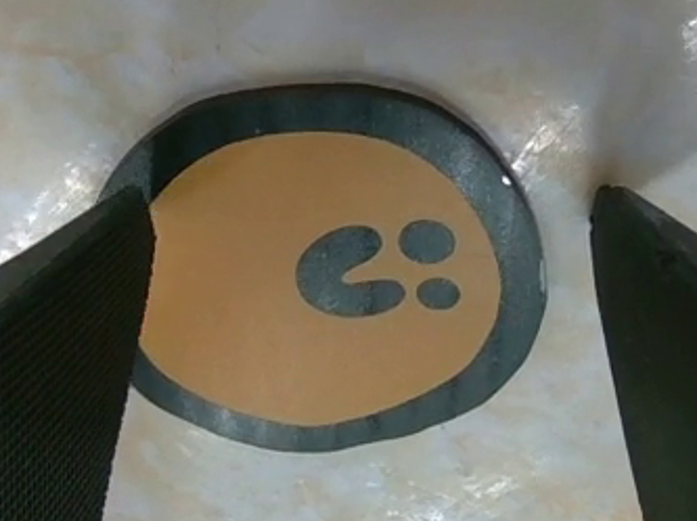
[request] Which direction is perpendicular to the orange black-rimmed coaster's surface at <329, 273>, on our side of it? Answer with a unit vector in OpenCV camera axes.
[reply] x=-0.09, y=0.67, z=-0.74
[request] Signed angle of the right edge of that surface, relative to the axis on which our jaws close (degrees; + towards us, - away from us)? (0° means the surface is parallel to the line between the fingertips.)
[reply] 4
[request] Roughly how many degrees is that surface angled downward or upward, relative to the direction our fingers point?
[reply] upward by 18°
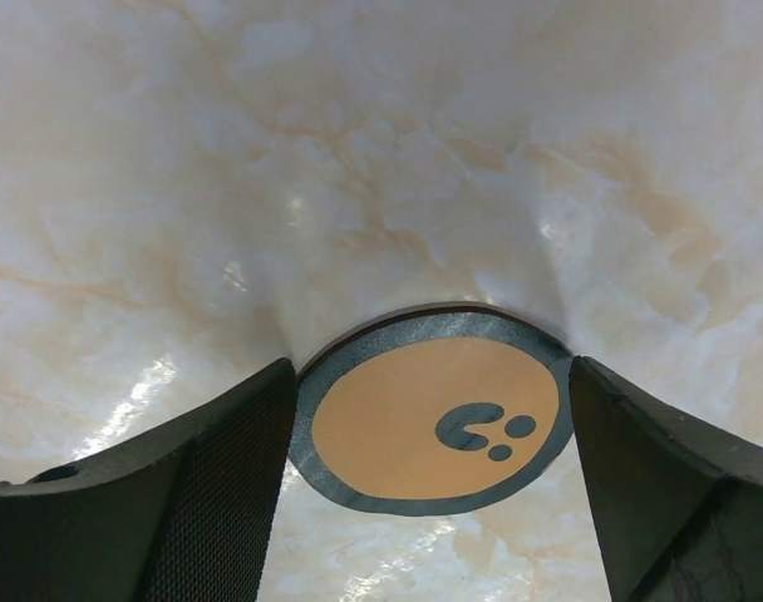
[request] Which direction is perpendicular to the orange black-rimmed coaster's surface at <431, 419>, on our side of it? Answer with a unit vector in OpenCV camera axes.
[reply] x=0.02, y=0.51, z=-0.86
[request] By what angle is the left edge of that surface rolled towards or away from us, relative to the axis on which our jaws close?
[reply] towards us by 6°
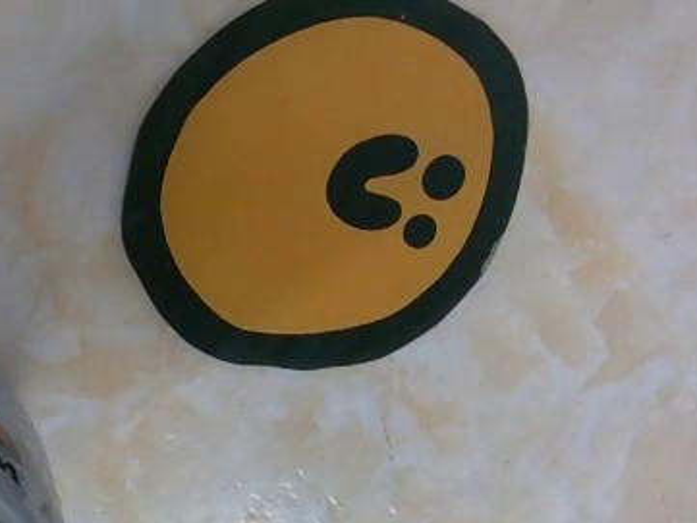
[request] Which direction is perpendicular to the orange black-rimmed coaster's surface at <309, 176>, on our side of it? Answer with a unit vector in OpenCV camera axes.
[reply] x=0.33, y=0.11, z=-0.94
